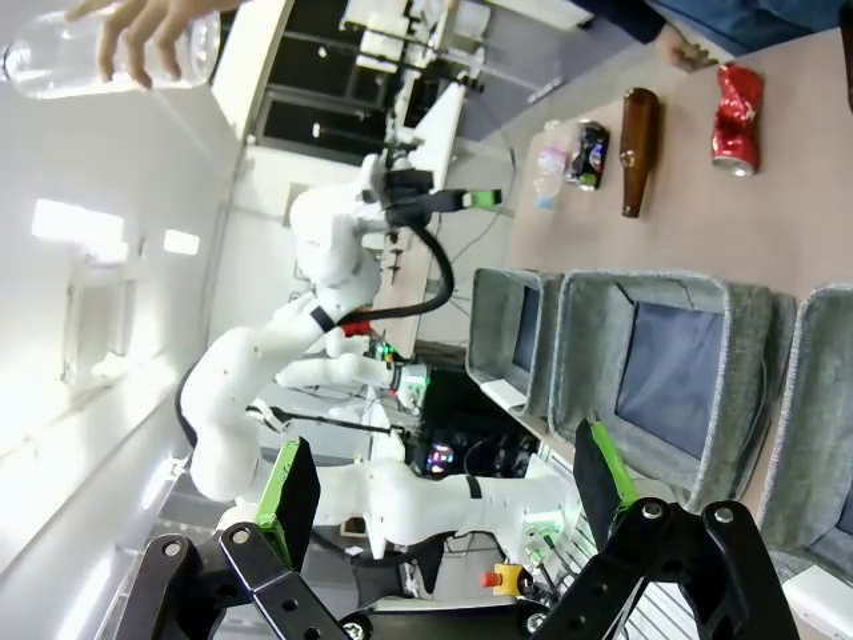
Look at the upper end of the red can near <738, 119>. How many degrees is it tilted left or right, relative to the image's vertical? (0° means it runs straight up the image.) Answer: right by 6°
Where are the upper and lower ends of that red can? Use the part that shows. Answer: <742, 66> and <731, 174>
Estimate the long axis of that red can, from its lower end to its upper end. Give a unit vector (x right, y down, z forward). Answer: (0.23, -0.96, -0.17)
